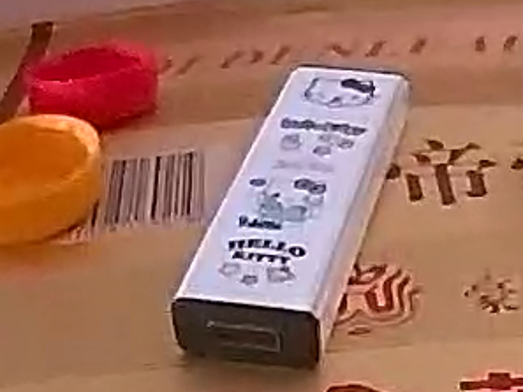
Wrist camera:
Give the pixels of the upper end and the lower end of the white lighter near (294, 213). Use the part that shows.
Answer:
(361, 56) and (231, 371)
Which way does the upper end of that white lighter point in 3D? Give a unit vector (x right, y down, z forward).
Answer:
[0.27, -0.61, 0.74]
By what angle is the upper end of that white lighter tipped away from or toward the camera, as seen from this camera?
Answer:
50 deg away from the camera
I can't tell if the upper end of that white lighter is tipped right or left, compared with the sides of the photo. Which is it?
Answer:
right
